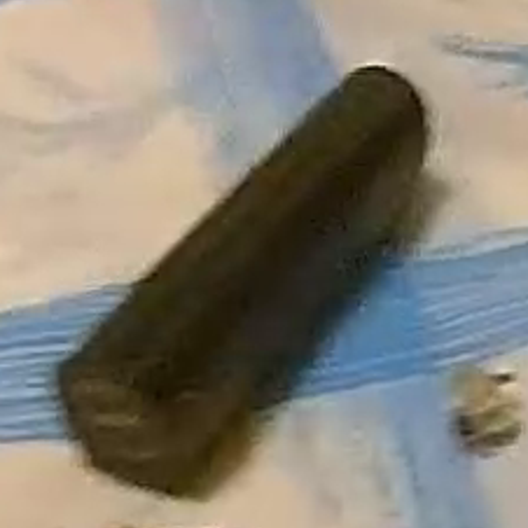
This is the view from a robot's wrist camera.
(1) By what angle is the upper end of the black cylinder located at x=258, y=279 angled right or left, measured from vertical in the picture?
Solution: Right by 39 degrees
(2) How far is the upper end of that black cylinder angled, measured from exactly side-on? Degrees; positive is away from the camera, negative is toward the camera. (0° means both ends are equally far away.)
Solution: 36
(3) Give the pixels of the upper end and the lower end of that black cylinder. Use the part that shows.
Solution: x=416, y=87 and x=102, y=472
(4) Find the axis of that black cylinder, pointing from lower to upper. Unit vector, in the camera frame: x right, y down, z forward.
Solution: x=0.52, y=-0.63, z=0.58
